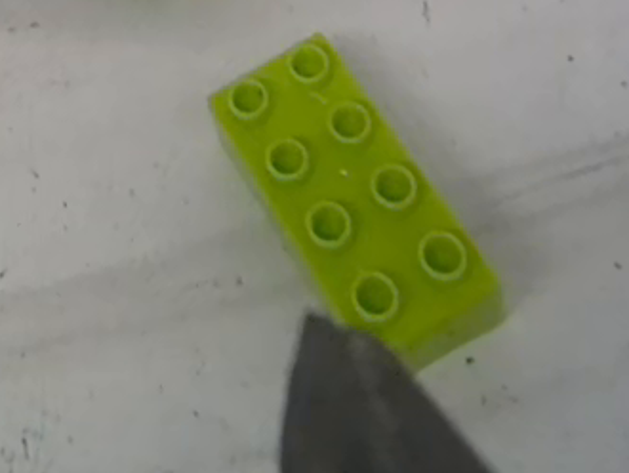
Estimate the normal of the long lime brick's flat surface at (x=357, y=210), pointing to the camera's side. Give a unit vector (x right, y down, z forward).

[-0.07, -0.39, -0.92]

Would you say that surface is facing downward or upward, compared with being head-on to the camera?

upward

